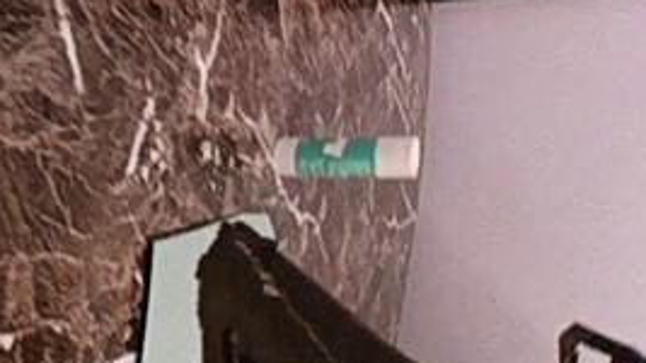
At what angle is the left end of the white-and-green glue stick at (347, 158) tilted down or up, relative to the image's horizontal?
0°.
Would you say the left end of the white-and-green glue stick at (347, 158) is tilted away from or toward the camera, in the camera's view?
Away.
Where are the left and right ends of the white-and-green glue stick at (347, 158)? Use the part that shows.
(273, 157) and (420, 158)
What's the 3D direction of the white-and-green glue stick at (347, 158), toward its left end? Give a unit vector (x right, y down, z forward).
x=-0.95, y=-0.06, z=0.32
